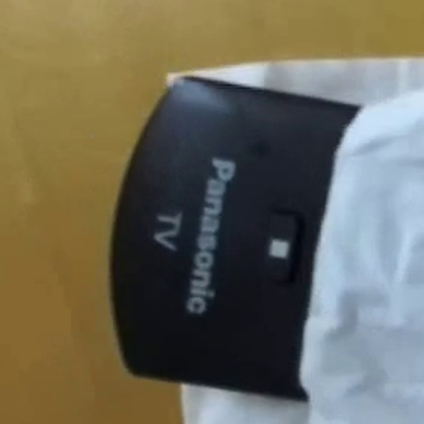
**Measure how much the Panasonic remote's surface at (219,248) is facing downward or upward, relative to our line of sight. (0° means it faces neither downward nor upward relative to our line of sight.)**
downward by 10 degrees

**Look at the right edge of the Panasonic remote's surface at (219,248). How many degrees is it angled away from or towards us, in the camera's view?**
towards us by 21 degrees

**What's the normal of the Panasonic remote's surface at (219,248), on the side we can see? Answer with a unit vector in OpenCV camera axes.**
(-0.36, 0.13, -0.92)

